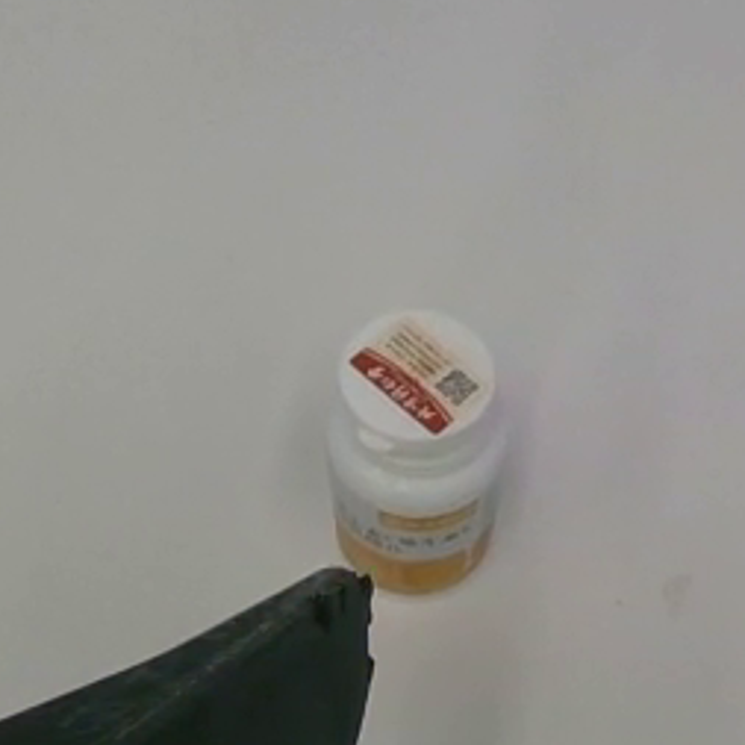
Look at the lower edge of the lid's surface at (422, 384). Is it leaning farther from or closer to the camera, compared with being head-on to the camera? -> closer
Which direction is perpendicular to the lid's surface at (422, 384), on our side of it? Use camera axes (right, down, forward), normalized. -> (-0.02, -0.51, -0.86)
